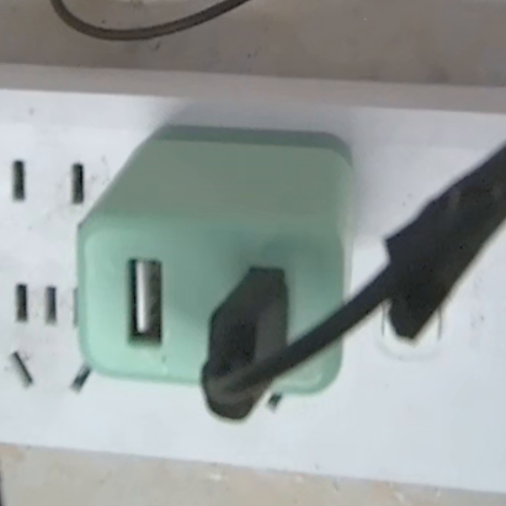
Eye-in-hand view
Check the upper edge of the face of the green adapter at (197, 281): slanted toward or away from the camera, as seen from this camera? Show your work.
Normal (right, down, forward): (-0.05, 0.33, -0.94)
Result: toward

